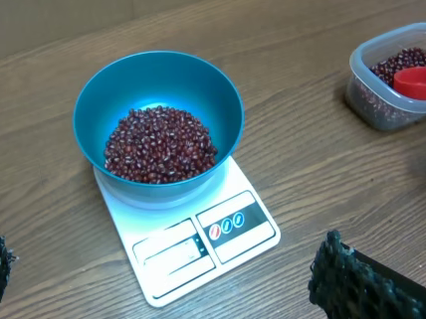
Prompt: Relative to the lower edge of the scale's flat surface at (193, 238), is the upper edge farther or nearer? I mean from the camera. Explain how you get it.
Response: Normal (right, down, forward): (0.15, -0.42, -0.89)
Result: farther

